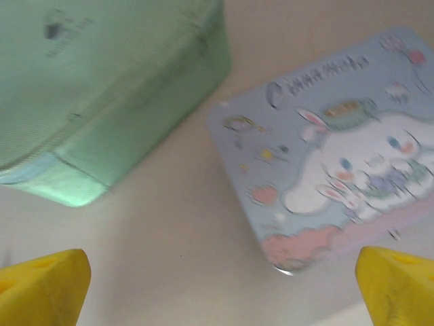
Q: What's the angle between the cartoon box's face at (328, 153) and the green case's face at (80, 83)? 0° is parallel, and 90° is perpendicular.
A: 5°
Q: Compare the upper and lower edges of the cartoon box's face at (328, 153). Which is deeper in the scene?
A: upper
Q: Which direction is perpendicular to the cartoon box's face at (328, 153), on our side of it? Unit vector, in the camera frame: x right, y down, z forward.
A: (-0.11, -0.31, -0.95)
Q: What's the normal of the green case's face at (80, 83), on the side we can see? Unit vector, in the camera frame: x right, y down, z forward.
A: (-0.15, -0.37, -0.92)
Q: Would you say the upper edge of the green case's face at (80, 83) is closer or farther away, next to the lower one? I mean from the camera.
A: farther away
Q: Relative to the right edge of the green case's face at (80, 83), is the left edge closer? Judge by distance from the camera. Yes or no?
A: no
